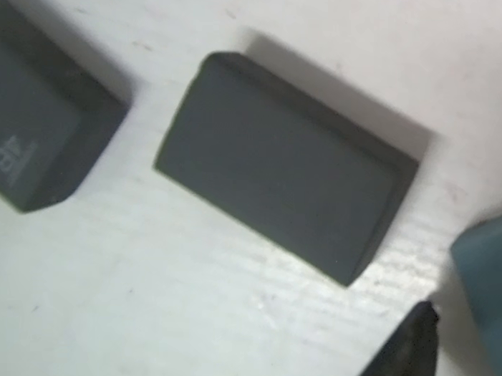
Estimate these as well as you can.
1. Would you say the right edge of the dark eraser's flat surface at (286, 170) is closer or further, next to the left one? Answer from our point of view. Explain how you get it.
Normal (right, down, forward): [-0.56, 0.26, -0.79]
Result: closer
